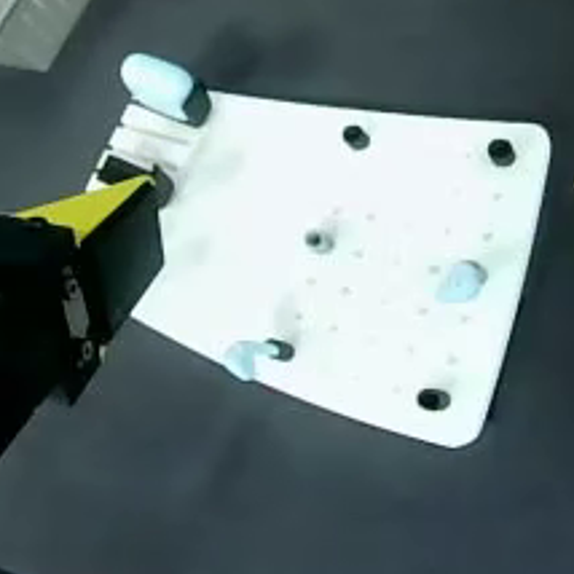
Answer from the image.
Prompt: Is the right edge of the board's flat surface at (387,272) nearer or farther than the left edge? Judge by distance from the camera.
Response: nearer

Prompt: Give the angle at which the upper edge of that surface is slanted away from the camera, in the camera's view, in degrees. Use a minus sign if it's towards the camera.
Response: 14

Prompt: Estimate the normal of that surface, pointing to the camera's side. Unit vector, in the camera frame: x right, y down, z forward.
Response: (-0.49, -0.22, -0.84)

